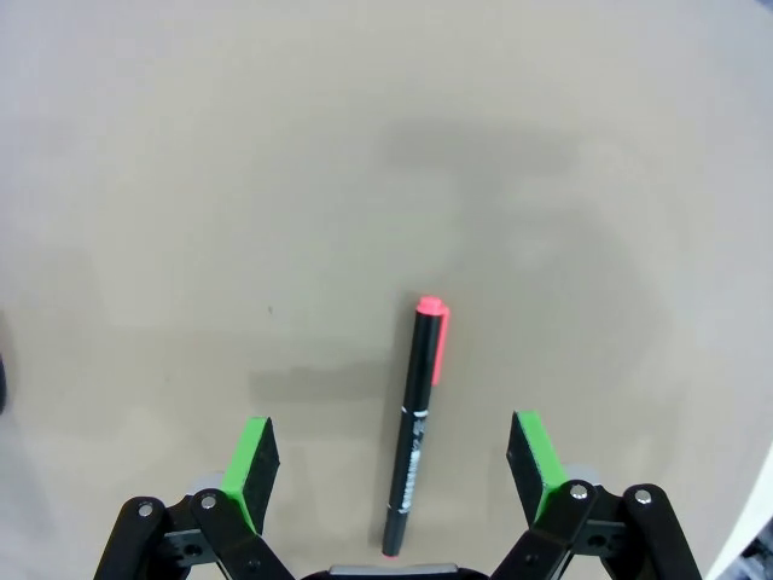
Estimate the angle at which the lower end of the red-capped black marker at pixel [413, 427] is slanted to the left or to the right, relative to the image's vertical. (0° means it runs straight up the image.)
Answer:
10 degrees left.
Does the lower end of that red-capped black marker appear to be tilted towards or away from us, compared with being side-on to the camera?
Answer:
Away.
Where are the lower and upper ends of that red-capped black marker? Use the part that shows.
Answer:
[389, 556] and [433, 297]
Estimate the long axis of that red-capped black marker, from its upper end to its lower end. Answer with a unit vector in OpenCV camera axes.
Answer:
[-0.13, 0.98, 0.16]
